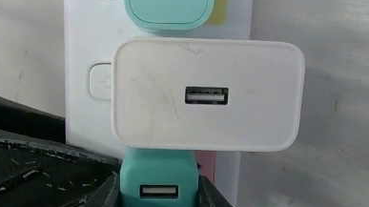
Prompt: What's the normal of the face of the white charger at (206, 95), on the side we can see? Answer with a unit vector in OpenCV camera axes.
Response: [-0.01, 0.13, -0.99]

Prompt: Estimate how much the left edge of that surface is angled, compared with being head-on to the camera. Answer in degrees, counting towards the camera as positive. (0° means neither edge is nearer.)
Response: 3

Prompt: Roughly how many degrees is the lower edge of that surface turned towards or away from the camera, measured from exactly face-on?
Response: 6° away

